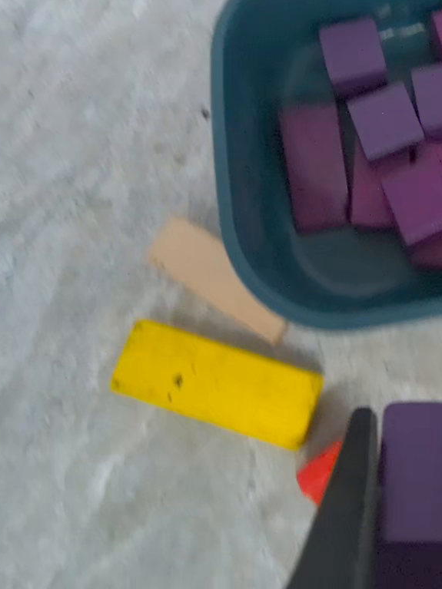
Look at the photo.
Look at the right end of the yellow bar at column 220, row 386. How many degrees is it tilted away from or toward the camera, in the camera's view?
Toward the camera by 17 degrees
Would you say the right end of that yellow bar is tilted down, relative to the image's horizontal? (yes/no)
Yes
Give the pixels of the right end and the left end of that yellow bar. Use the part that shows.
column 312, row 418 and column 122, row 351
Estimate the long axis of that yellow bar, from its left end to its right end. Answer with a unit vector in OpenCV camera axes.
(0.88, 0.33, -0.33)
